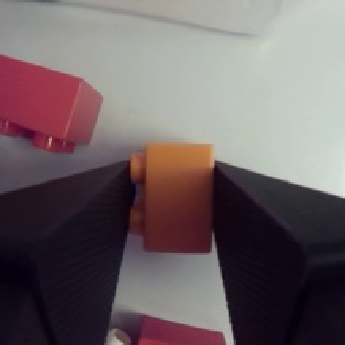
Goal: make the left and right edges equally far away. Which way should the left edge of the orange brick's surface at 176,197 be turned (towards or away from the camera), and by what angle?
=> 0°
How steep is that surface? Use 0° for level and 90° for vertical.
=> 6°
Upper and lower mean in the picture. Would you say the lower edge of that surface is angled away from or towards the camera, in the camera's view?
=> away from the camera
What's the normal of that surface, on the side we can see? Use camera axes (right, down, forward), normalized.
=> [-0.01, 0.15, -0.99]
